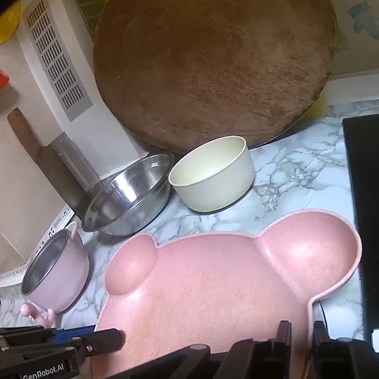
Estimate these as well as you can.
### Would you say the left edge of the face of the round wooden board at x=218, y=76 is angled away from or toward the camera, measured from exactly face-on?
Away

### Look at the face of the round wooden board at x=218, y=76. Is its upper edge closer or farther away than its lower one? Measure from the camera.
Closer

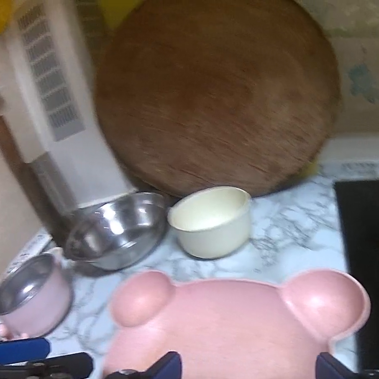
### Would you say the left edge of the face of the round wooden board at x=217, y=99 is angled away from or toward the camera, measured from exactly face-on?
Away

